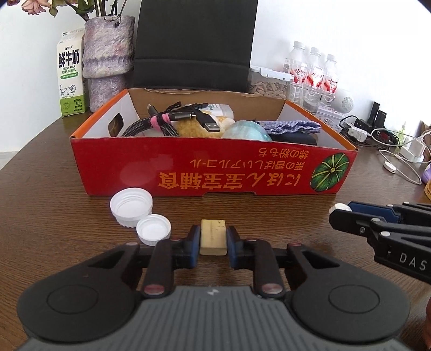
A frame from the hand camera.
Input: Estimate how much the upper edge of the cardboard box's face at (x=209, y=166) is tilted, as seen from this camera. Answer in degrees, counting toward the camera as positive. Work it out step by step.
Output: Normal (right, down, forward): [0.14, 0.62, -0.77]
Result: 36
